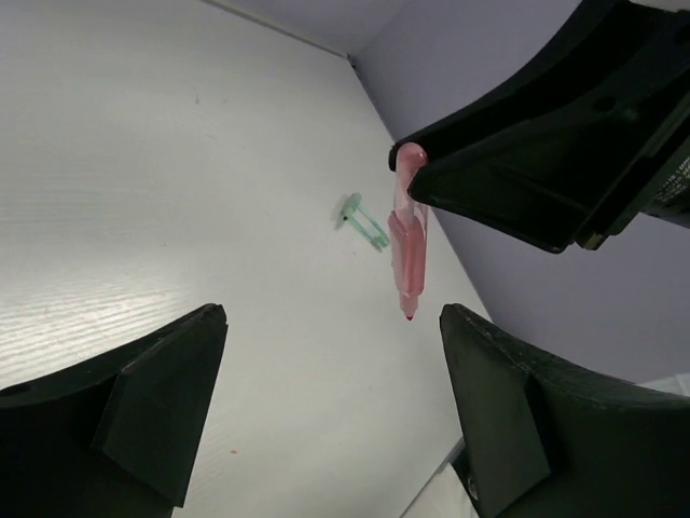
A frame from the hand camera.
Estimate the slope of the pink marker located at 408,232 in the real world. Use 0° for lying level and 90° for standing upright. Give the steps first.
Ends: upper 403,143; lower 412,320
Axis, lower to upper (right, down, forward): (-0.12, -0.83, -0.54)
Up: (0.69, -0.45, -0.58)
Result: 37°
